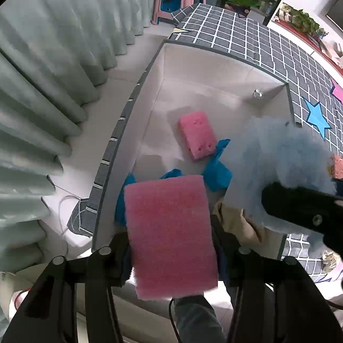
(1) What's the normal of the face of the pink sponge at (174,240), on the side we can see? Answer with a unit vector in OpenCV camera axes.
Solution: x=-0.01, y=-0.30, z=-0.95
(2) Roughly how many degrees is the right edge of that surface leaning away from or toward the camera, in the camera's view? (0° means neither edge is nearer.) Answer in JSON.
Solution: {"direction": "none", "degrees": 0}
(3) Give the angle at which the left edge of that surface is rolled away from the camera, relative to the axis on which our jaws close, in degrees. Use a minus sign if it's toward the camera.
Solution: 1
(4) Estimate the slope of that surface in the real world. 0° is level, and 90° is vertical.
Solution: 9 degrees
